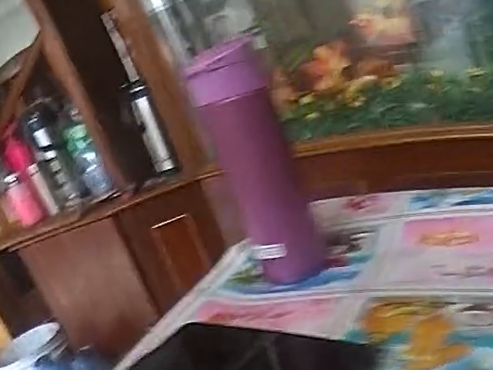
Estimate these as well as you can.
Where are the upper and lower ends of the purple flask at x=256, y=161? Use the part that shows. x=209, y=46 and x=299, y=281
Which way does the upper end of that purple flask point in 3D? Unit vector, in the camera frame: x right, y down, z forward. x=-0.32, y=-0.93, z=-0.17
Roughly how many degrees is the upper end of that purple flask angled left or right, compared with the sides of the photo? Left by 21°
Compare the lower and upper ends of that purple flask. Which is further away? Lower
